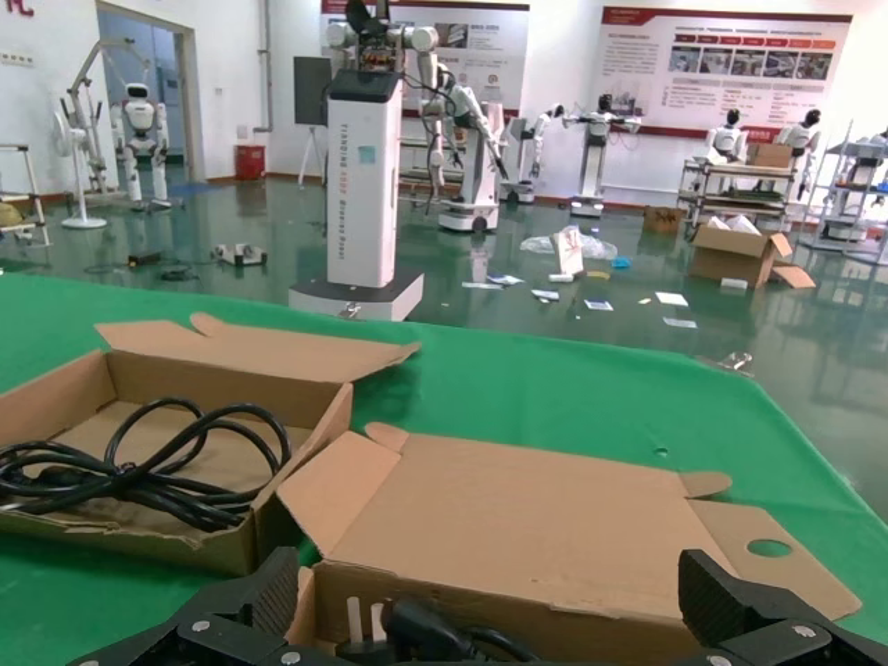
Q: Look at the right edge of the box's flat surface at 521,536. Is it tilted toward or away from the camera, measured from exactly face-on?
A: Away from the camera
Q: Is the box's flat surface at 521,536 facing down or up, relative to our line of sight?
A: Up
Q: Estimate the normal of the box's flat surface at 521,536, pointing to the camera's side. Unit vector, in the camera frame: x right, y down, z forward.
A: (0.12, -0.98, -0.14)
